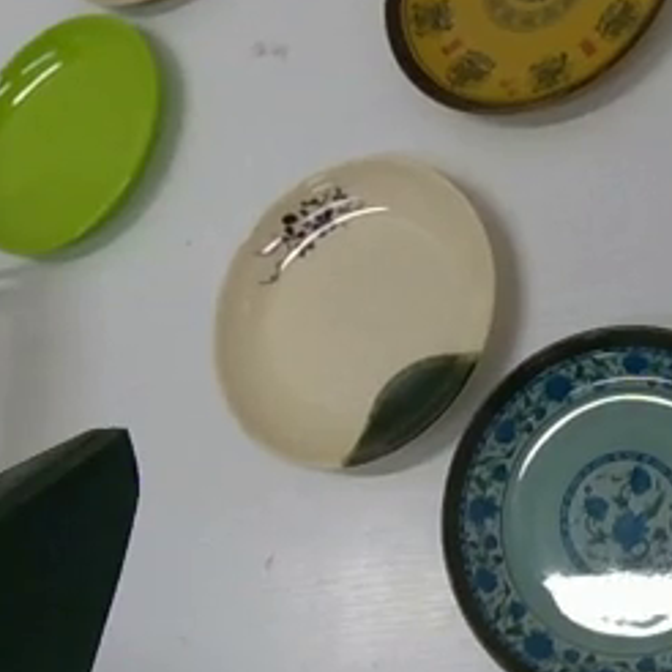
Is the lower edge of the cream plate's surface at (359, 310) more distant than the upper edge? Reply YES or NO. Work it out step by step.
Normal (right, down, forward): x=-0.53, y=-0.26, z=-0.81
Result: NO

